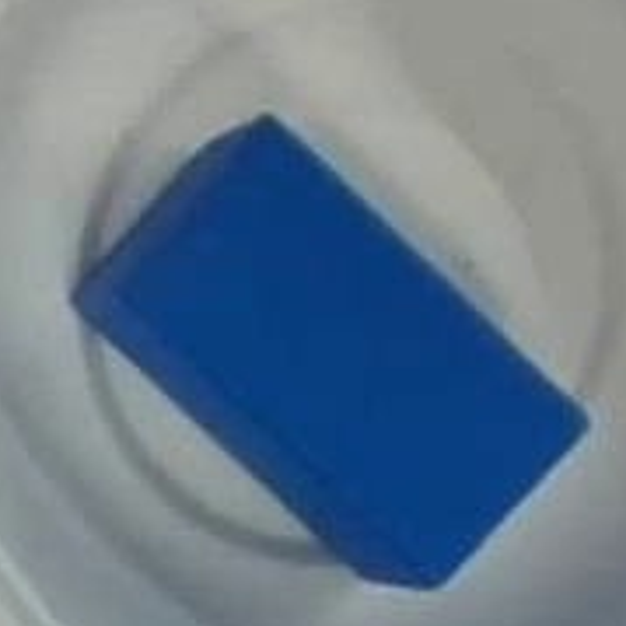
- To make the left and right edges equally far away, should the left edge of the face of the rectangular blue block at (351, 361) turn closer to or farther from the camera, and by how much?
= Turn it 5 degrees farther from the camera
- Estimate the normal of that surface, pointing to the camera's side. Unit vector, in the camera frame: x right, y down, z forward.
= [0.07, 0.06, -1.00]
